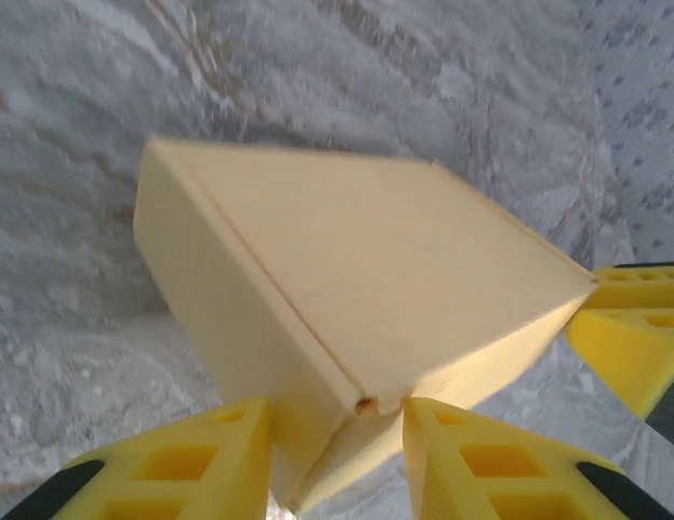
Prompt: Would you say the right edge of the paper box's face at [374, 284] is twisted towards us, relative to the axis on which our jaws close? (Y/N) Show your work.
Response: Normal (right, down, forward): [0.40, -0.74, -0.55]
Line between the fingertips: [1.00, 0.00, -0.01]
Result: N

